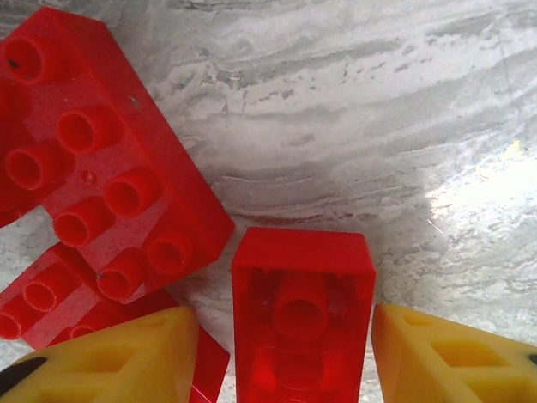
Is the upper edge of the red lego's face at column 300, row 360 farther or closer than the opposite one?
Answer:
Closer
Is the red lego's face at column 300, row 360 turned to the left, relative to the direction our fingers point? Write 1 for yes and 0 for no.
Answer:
1
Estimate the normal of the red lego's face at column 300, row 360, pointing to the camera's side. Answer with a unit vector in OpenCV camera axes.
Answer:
[-0.20, 0.31, -0.93]
